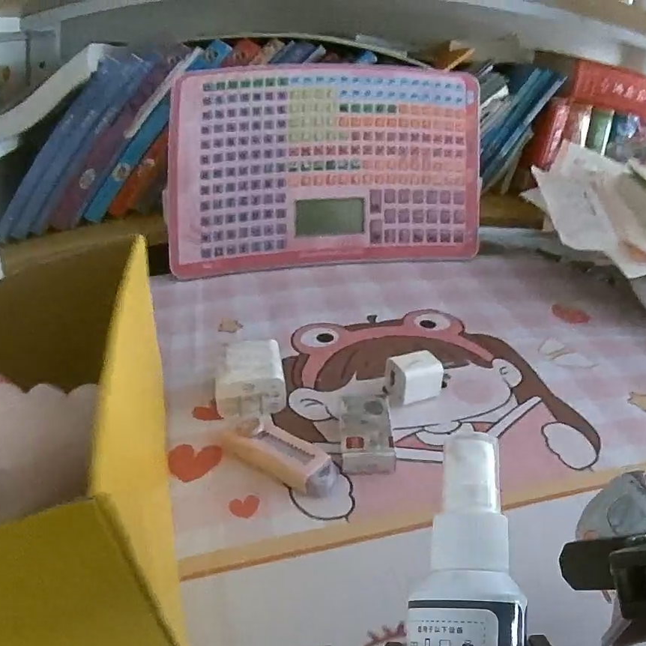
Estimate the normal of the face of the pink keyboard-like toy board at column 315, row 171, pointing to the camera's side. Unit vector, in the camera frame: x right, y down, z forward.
x=0.16, y=0.07, z=-0.98
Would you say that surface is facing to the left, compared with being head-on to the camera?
no
